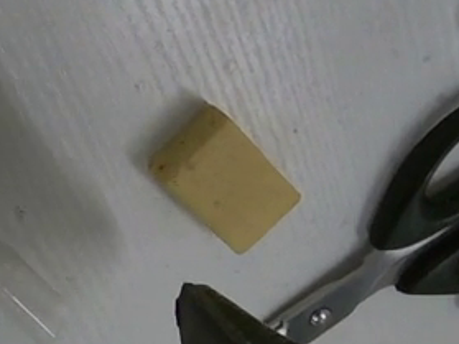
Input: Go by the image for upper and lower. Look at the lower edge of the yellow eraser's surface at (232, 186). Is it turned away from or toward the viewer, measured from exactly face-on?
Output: Away from the viewer.
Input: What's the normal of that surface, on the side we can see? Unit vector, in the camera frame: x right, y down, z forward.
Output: (0.42, 0.38, -0.82)
